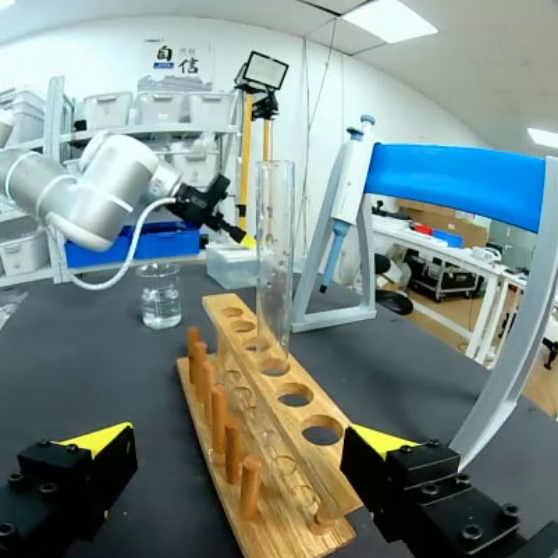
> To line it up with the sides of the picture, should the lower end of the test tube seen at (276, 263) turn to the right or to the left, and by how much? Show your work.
Ends: lower (273, 367); upper (275, 160)
Result: 0°
